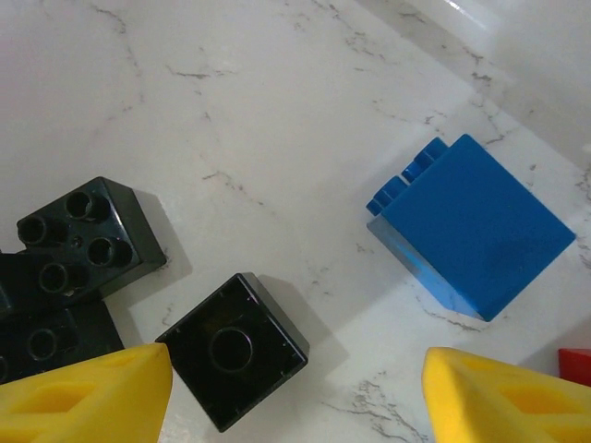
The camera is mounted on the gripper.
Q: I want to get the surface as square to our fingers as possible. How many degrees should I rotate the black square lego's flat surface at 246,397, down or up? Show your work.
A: Normal (right, down, forward): (-0.04, -0.10, -0.99)
Fingers: (0.01, -0.41, 0.91)
Result: turn it down by 30 degrees
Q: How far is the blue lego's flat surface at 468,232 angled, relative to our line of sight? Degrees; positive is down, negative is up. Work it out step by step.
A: Normal (right, down, forward): (-0.07, -0.13, -0.99)
Result: -6
